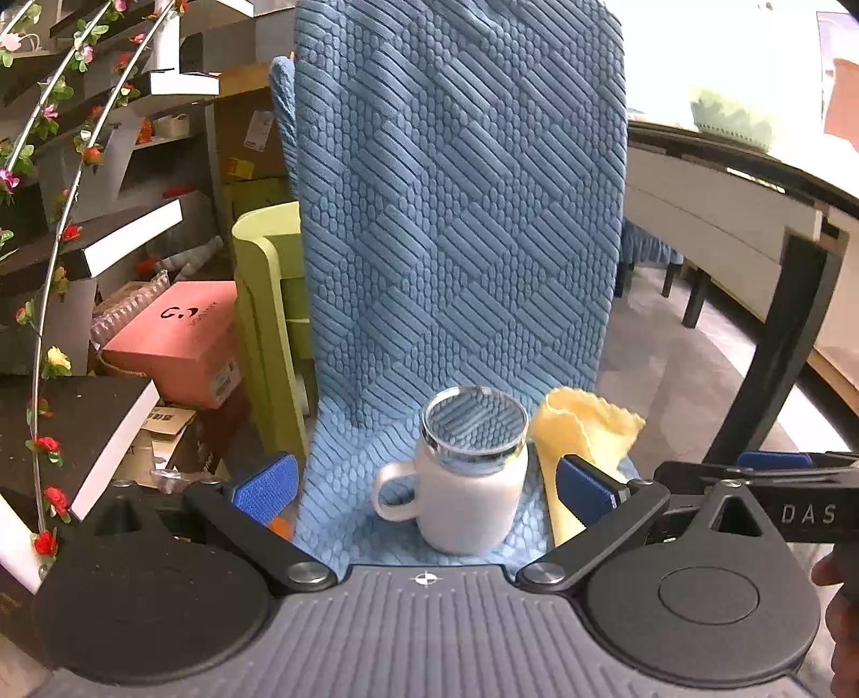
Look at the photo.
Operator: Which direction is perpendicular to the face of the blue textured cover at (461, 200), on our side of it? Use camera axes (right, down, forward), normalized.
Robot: [0.07, 0.41, -0.91]
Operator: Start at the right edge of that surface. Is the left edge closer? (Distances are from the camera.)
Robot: Yes
